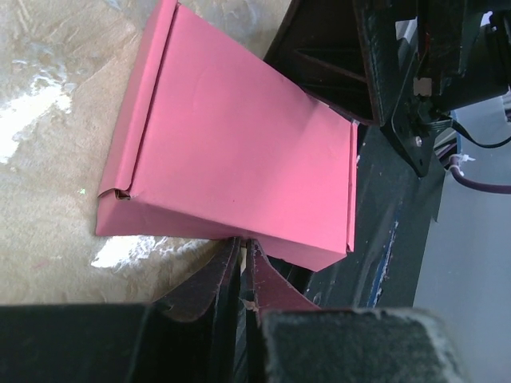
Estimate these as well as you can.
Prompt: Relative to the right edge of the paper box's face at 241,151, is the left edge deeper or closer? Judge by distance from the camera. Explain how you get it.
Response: Normal (right, down, forward): x=0.61, y=-0.14, z=-0.78
Result: Closer.

